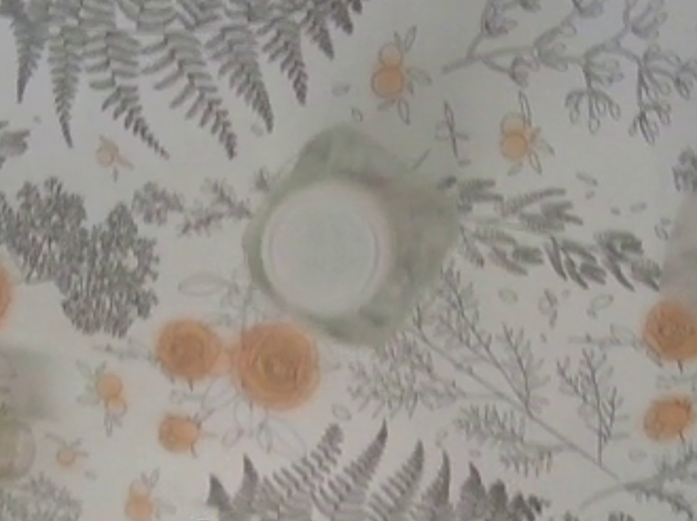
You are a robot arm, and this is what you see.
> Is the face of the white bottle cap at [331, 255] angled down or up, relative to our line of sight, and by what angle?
Down by 2°
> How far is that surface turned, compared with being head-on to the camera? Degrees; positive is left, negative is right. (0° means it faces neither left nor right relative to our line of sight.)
7
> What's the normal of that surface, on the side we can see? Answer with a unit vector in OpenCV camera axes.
[-0.10, 0.05, -0.99]
